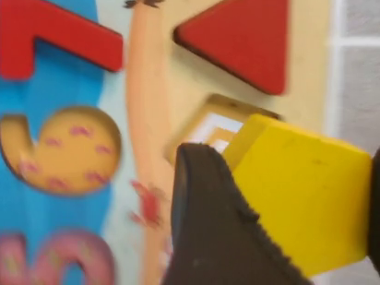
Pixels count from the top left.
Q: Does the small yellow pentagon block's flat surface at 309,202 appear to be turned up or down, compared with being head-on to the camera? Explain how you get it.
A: Normal (right, down, forward): (0.13, 0.23, -0.96)
Result: down
